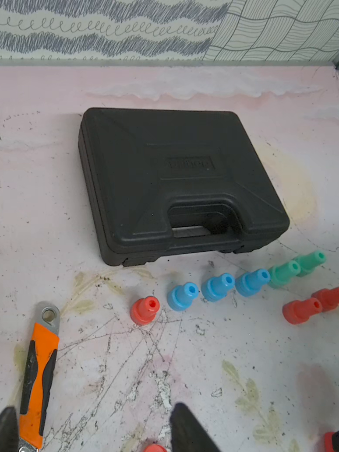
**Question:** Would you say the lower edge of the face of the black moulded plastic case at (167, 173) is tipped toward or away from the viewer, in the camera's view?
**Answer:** Toward.

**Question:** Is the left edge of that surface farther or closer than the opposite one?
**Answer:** Closer.

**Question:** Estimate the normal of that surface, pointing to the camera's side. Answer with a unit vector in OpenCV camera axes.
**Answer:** (0.40, -0.50, -0.77)

